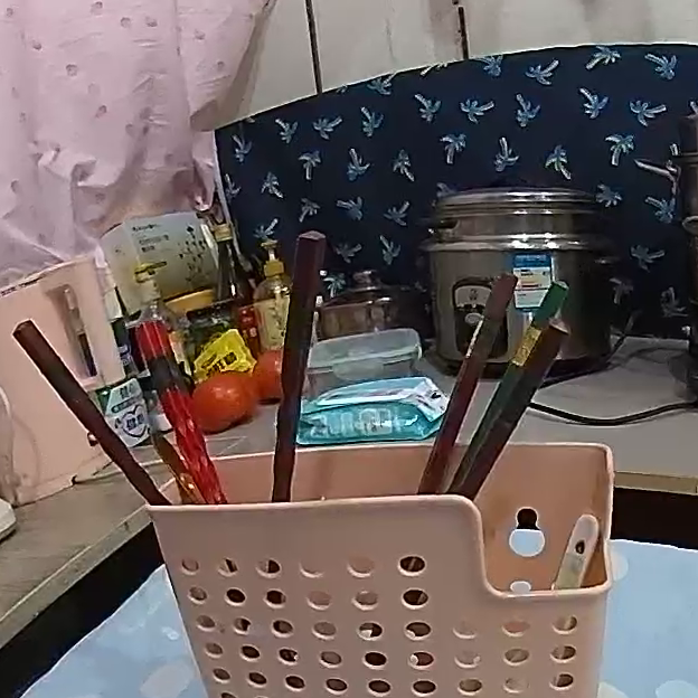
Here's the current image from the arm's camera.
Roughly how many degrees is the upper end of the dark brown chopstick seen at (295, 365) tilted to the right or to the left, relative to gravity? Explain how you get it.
Ends: upper (314, 231); lower (281, 501)
Axis, lower to upper (right, down, forward): x=0.13, y=-0.93, z=-0.35
Up: x=-0.14, y=-0.98, z=-0.17
Result: 15 degrees right

